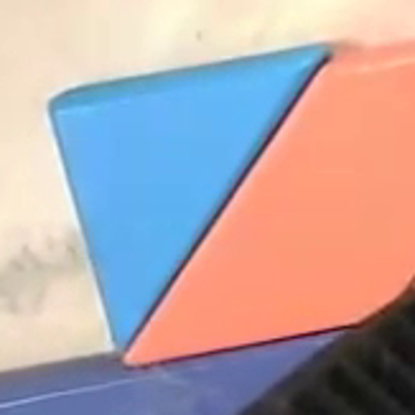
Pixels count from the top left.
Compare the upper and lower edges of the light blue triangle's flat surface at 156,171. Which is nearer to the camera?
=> upper
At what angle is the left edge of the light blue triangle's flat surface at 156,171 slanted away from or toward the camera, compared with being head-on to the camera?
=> 16° away
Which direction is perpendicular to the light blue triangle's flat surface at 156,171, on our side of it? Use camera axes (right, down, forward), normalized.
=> (-0.23, 0.26, -0.94)
